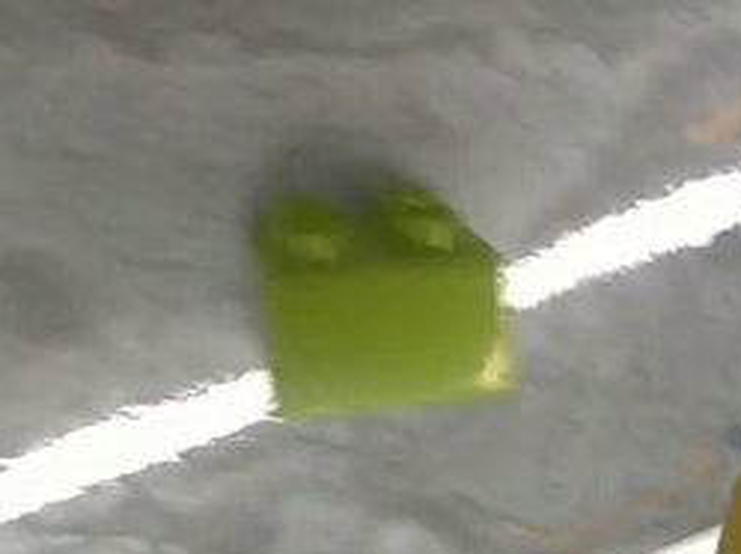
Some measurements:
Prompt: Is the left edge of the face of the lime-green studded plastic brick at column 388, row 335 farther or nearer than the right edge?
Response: Nearer

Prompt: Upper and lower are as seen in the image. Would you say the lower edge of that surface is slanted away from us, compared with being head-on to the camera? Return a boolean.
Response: True

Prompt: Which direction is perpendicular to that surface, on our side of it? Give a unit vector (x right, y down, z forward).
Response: [0.14, 0.27, -0.95]

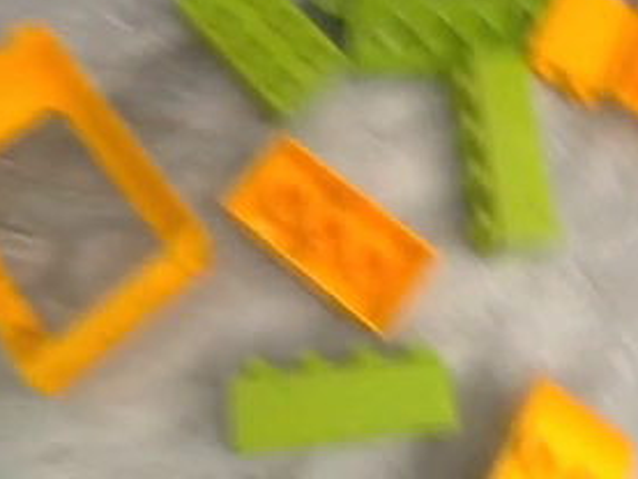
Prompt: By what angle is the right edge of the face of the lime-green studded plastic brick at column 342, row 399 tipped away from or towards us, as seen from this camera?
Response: Away by 4°

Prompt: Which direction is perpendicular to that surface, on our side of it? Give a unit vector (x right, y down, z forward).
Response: [0.05, -0.19, -0.98]

